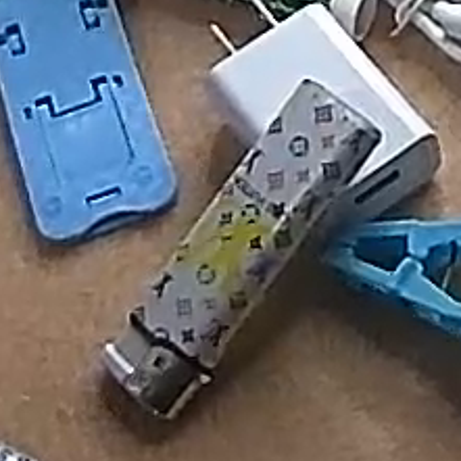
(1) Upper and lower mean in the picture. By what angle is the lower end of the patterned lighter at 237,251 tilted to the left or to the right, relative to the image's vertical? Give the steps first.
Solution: Ends: lower 131,403; upper 343,98
Result: Left by 35°
